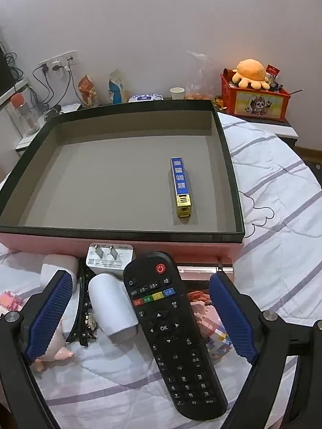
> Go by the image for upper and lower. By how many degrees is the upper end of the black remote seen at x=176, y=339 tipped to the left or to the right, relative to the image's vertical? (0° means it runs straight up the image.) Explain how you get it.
Ends: upper x=145, y=253; lower x=208, y=421
Result: 21° left
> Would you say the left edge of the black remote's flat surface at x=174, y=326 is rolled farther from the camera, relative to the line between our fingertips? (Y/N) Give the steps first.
Normal (right, down, forward): x=-0.45, y=-0.10, z=-0.89
Line between the fingertips: x=0.99, y=0.00, z=0.10
Result: Y
